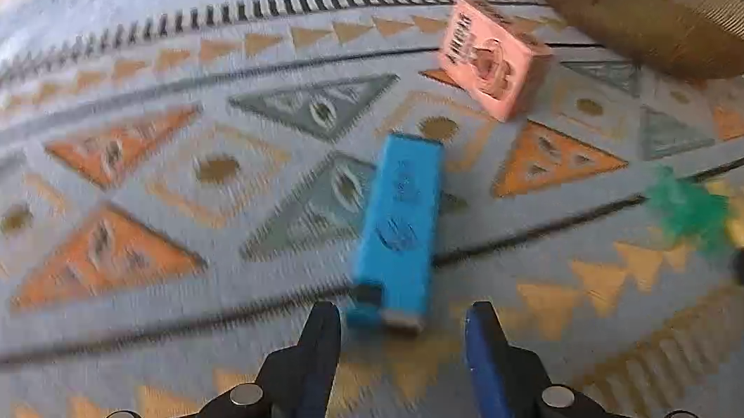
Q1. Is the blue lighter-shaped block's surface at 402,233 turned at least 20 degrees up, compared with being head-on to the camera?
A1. yes

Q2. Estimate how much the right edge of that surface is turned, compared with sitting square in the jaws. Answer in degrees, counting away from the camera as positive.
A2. 6

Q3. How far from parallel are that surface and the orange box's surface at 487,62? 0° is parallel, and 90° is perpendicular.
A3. 84 degrees

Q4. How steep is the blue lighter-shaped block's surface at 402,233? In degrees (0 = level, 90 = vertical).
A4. 1 degree

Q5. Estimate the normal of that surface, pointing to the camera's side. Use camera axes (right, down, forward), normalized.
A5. (0.07, -0.61, -0.79)

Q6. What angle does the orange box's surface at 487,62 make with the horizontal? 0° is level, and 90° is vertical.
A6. 85 degrees

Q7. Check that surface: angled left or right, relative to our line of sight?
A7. left

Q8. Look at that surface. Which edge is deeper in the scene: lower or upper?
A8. the lower edge

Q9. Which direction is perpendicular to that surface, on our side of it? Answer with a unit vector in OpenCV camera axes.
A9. (-0.83, 0.32, -0.46)

